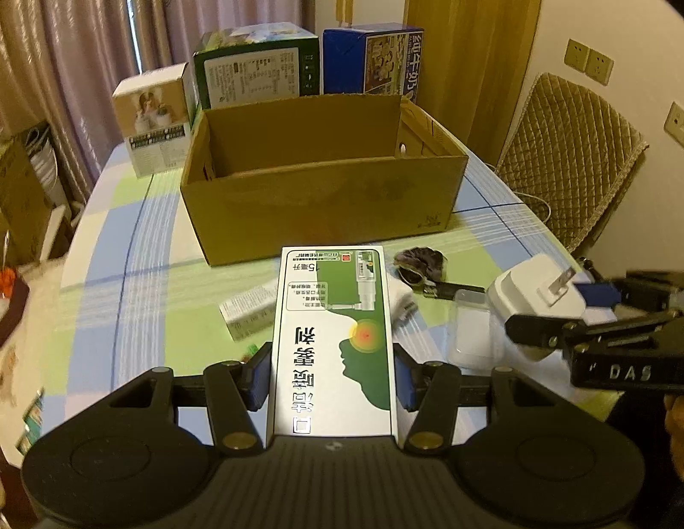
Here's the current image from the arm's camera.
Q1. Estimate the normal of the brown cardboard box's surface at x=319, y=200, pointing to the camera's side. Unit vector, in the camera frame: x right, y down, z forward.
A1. (0.24, 0.76, -0.61)

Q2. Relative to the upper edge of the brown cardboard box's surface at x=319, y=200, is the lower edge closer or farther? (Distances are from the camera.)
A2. farther

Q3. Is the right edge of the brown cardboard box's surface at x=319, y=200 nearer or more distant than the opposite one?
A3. more distant

